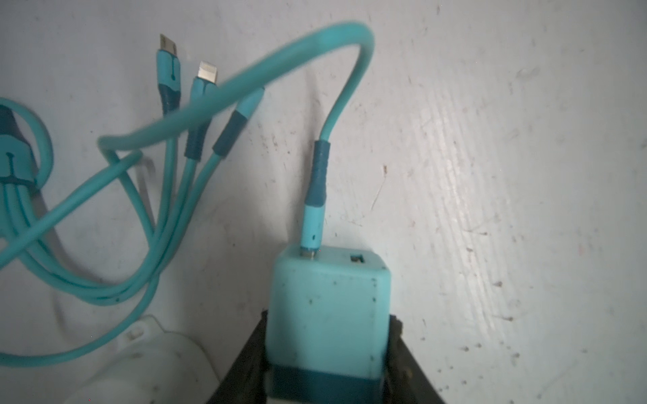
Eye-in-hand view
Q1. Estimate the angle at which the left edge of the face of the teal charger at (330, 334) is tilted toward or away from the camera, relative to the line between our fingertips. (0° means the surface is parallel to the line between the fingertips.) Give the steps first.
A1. Normal (right, down, forward): (-0.04, 0.01, -1.00)
Line between the fingertips: (1.00, 0.00, 0.02)
Result: 3 deg away

